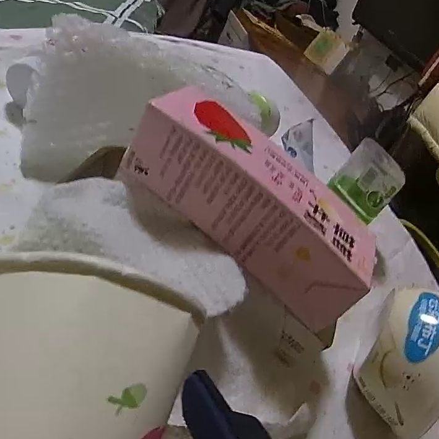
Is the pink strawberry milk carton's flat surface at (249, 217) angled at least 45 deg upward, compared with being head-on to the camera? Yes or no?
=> No.
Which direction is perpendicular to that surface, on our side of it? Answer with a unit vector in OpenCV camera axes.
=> [-0.37, 0.40, -0.84]
